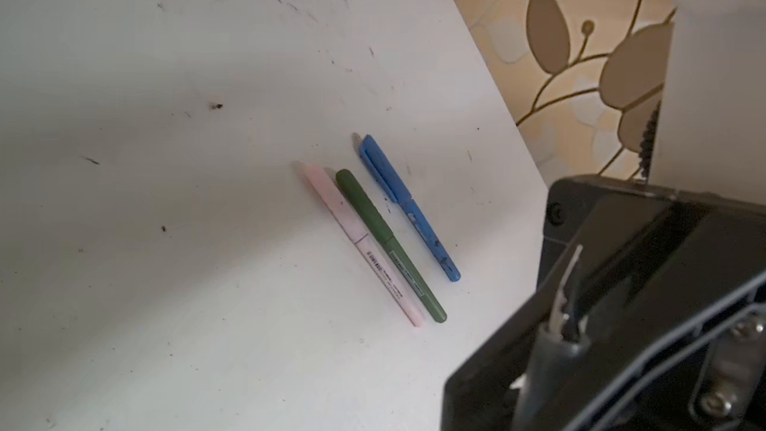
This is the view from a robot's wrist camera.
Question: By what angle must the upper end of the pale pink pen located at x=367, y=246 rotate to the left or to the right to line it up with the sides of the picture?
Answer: Turn it 36° right

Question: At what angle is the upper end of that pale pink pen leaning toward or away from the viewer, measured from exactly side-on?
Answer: 0°

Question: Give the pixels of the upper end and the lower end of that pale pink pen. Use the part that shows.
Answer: x=305, y=159 and x=423, y=324

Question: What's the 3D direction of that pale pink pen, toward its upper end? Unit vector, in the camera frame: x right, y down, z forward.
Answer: [-0.59, -0.81, 0.03]

